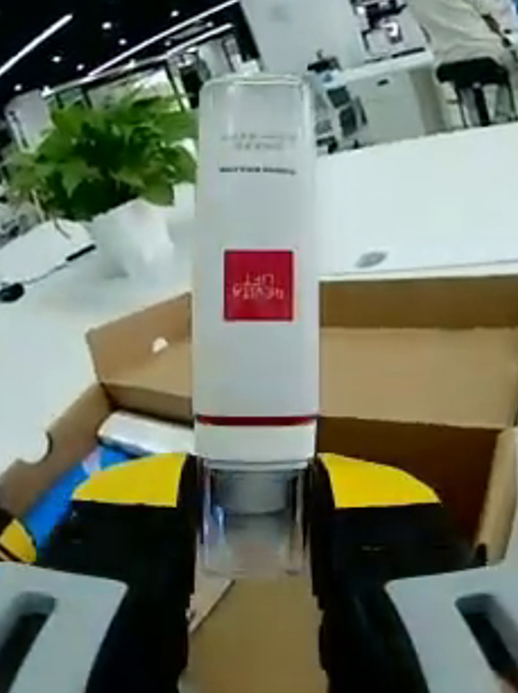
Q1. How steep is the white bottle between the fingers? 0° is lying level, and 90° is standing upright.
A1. 55°

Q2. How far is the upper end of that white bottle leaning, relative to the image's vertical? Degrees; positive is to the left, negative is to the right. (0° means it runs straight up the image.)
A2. -2

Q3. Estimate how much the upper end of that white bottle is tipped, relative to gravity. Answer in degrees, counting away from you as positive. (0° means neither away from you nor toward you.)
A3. 26

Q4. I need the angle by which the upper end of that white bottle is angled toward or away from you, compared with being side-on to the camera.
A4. toward by 3°

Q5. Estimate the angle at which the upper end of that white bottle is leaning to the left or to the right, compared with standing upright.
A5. right by 26°

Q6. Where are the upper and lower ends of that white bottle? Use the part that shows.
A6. (x=260, y=74) and (x=246, y=577)

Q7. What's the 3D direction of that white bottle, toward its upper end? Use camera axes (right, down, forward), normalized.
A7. x=0.03, y=-1.00, z=-0.08

